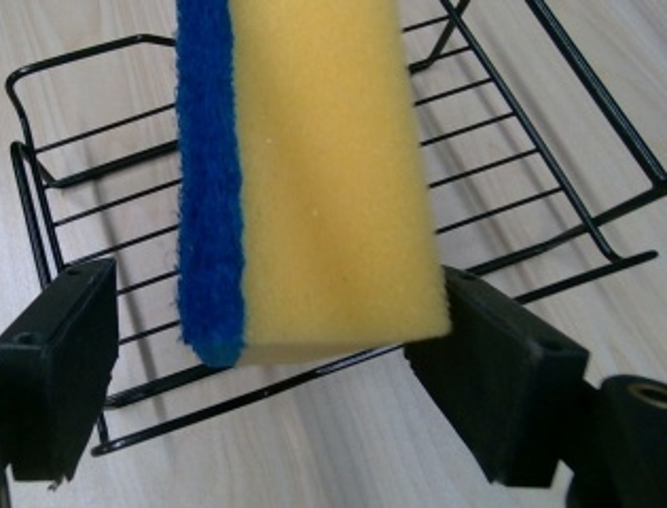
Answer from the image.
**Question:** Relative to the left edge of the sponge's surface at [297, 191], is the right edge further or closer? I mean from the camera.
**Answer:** further

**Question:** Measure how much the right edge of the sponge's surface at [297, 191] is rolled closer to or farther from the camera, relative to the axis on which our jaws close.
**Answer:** closer by 1 degree

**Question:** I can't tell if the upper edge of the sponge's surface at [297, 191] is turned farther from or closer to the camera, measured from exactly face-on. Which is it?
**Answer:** farther

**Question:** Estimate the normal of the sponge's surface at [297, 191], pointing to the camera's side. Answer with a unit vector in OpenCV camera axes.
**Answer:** x=0.22, y=-0.28, z=-0.94

